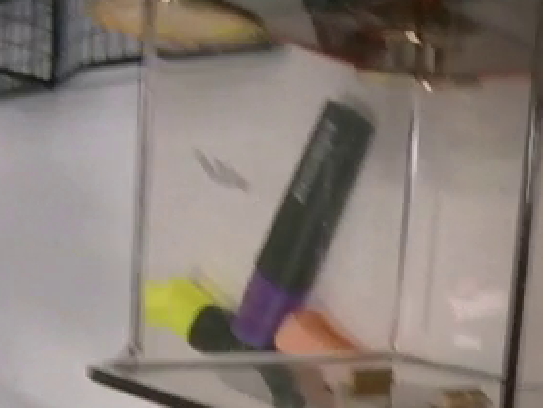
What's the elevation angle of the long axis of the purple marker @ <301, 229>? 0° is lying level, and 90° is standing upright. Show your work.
Ends: upper <357, 110>; lower <247, 345>
Axis, lower to upper (right, down, forward): x=0.40, y=-0.87, z=-0.30
Up: x=-0.81, y=-0.11, z=-0.57
Result: 4 deg
